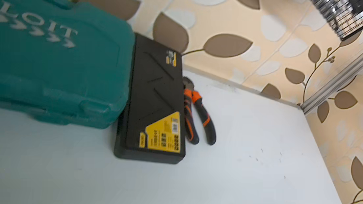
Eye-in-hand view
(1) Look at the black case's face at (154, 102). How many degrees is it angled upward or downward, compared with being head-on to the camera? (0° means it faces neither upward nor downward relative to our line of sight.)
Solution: 39 deg up
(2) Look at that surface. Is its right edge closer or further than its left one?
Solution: further
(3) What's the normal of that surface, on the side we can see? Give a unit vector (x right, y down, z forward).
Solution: [0.44, -0.58, -0.68]
